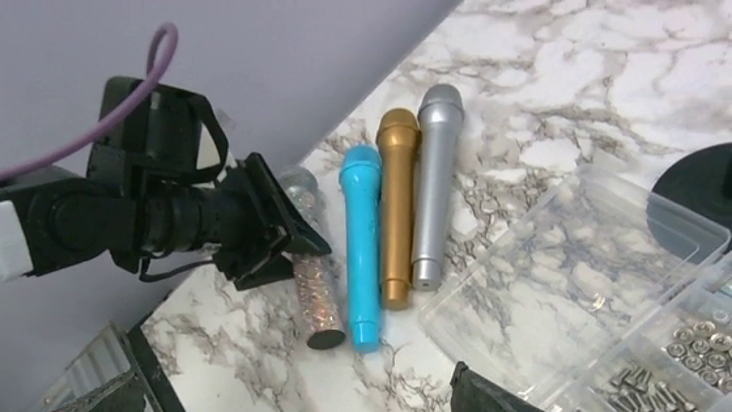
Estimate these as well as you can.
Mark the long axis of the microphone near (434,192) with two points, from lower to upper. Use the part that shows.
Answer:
(425,291) and (443,84)
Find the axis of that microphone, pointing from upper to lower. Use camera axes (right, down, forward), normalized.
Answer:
x=-0.11, y=0.83, z=-0.54
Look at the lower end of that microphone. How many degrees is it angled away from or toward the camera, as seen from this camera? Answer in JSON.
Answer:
{"direction": "toward", "degrees": 36}
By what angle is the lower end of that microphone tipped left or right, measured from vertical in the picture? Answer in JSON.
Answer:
{"direction": "left", "degrees": 5}
